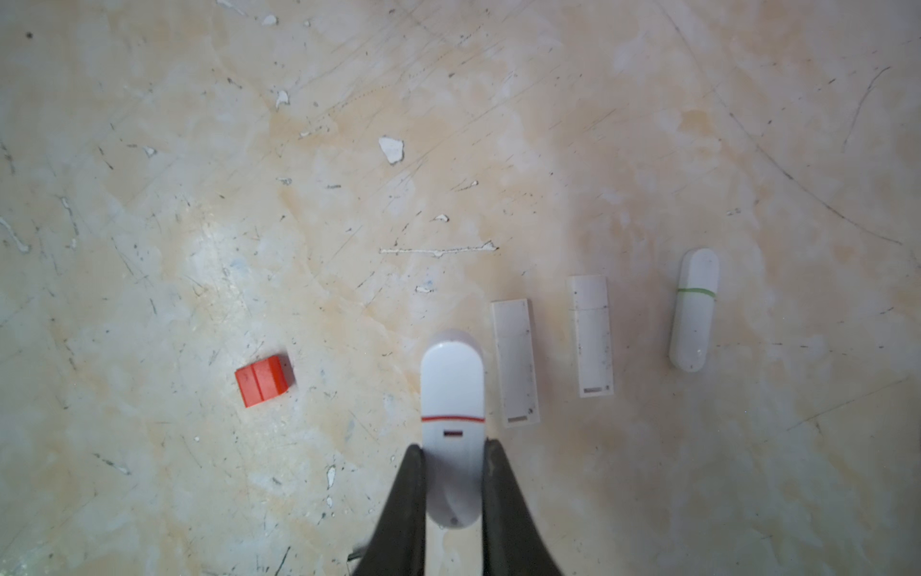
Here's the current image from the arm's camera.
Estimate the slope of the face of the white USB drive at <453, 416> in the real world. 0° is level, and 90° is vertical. 15°.
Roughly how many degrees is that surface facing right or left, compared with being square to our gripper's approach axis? 1° right.
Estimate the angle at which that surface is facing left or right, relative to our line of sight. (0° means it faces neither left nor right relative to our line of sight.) 1° right.
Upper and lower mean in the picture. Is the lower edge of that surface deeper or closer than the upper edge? Deeper.
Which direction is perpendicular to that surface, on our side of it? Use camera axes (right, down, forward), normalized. (0.04, 0.23, -0.97)
